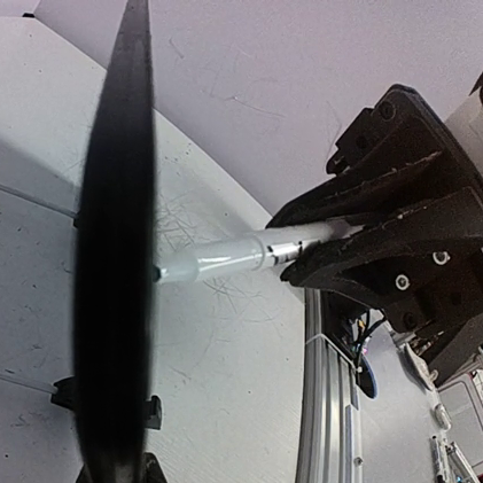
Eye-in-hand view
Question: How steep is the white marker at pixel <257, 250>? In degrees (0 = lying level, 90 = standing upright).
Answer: 26°.

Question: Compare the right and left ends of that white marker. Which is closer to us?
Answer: The left end.

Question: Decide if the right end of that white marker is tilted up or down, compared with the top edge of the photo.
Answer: Up.

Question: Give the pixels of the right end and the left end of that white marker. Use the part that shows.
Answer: <358, 223> and <156, 276>

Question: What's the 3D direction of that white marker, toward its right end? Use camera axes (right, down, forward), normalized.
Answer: [0.78, -0.19, 0.59]

